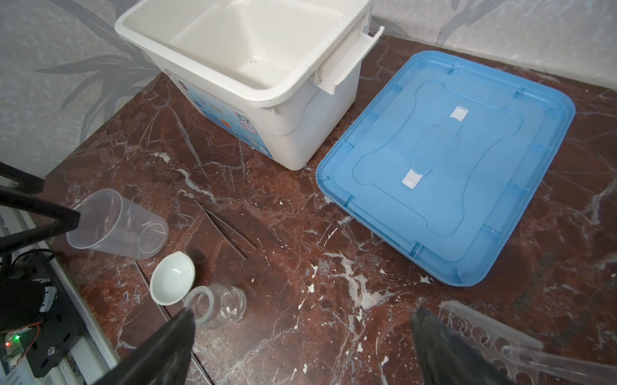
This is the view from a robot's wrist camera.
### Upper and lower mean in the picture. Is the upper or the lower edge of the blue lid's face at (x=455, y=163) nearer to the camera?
The lower edge.

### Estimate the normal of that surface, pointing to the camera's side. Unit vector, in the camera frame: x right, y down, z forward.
x=-0.13, y=-0.43, z=-0.89

